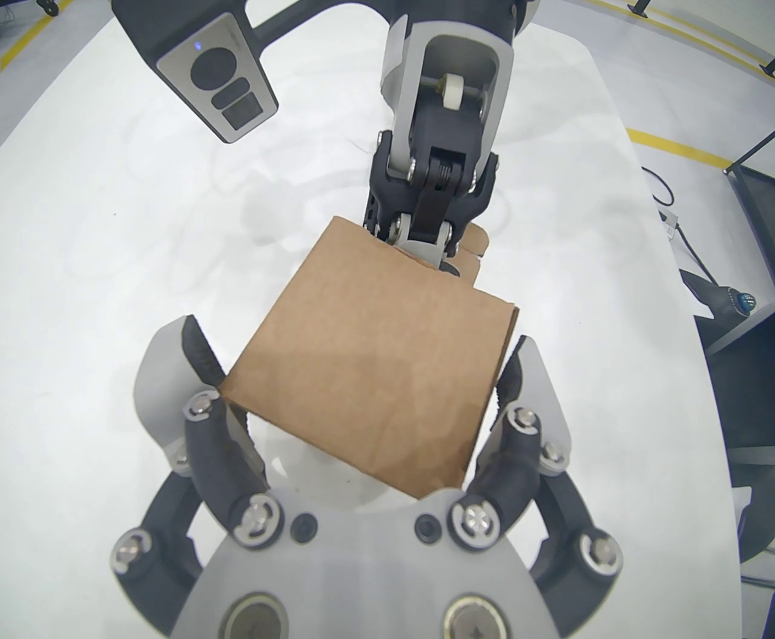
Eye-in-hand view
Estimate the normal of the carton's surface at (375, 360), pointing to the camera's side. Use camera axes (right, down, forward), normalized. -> [0.18, -0.33, -0.93]
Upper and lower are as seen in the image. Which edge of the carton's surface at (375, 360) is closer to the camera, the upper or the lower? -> The lower edge
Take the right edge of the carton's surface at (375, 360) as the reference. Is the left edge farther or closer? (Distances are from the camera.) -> Closer
